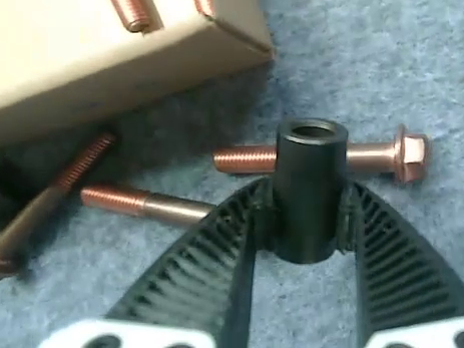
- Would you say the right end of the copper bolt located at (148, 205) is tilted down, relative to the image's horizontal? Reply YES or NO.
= YES
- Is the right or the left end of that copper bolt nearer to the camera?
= the right end
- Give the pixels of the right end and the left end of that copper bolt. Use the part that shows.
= (210, 217) and (81, 192)
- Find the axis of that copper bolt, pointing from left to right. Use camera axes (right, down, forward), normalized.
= [0.88, 0.16, -0.46]
